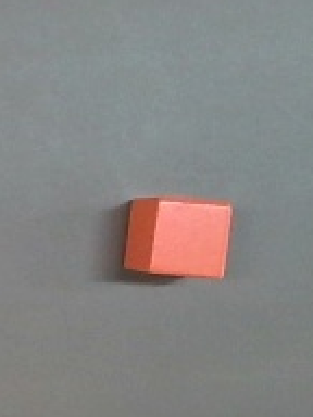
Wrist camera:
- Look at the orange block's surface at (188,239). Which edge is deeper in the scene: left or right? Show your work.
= Normal (right, down, forward): (0.39, -0.05, -0.92)
Result: Right
